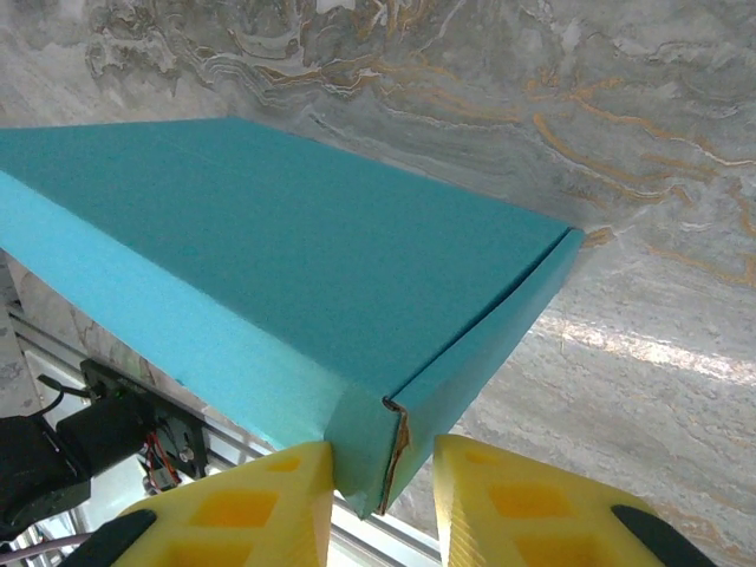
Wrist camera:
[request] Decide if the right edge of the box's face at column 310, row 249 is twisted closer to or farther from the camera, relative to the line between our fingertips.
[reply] Farther
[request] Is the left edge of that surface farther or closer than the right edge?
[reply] Closer
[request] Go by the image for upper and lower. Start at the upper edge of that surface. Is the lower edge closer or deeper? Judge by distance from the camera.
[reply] Closer
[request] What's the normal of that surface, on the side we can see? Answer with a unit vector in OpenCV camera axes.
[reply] x=0.16, y=-0.86, z=-0.48
